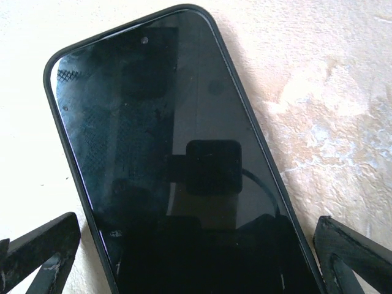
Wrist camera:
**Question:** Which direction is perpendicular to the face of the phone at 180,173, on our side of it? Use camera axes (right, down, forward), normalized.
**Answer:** [0.00, -0.09, -1.00]

